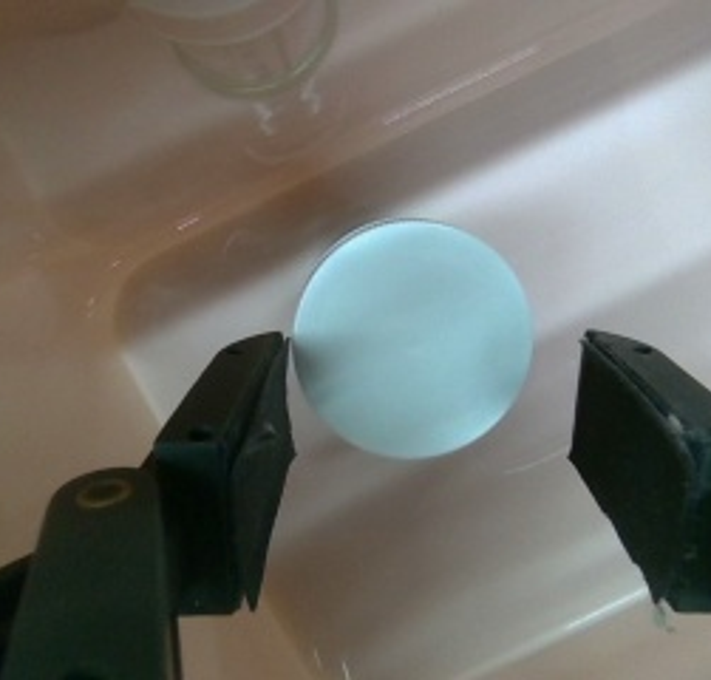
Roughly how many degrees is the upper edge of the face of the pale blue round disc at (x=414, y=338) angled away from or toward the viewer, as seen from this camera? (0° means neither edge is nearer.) 4° toward the viewer
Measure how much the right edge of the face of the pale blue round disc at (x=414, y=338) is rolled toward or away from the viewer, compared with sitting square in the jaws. 4° toward the viewer
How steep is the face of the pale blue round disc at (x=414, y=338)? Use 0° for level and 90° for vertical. 11°
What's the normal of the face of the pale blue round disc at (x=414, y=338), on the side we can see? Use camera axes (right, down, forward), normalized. (-0.11, 0.07, -0.99)
